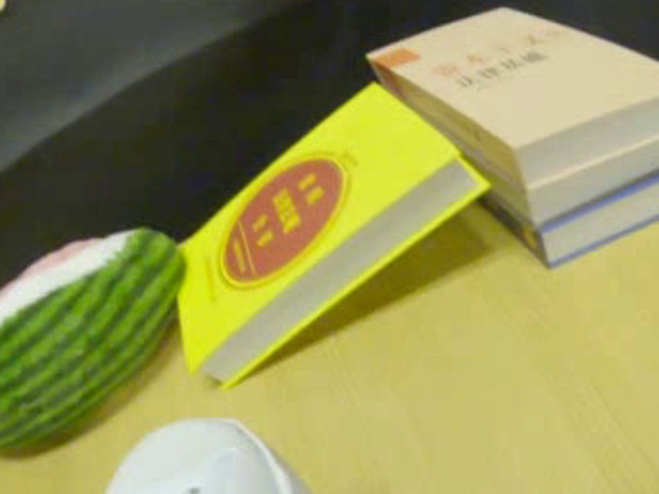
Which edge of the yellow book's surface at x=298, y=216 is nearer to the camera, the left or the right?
the right edge
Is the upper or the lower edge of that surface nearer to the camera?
the lower edge
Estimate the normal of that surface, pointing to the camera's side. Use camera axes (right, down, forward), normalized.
(-0.65, -0.53, -0.54)
